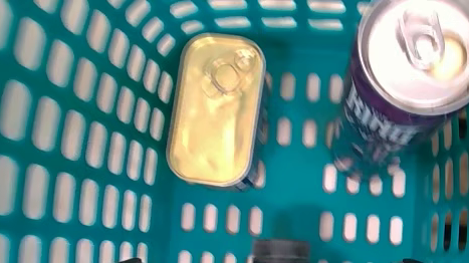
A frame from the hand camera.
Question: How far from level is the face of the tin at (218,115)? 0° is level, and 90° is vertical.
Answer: 3 deg

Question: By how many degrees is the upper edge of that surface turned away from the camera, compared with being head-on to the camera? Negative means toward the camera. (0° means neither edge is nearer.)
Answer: 22

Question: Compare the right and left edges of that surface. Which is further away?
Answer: the left edge

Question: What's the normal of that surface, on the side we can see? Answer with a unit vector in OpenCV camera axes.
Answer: [-0.20, -0.34, -0.92]

